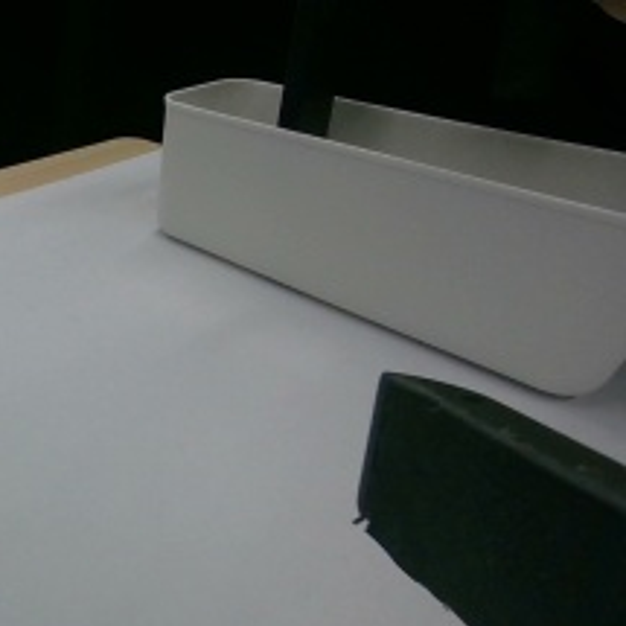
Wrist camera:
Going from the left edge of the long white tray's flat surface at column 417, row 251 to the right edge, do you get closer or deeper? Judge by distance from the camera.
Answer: closer
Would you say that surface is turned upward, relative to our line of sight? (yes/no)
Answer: no
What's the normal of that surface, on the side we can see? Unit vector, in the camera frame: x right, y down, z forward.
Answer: (-0.44, 0.38, -0.81)
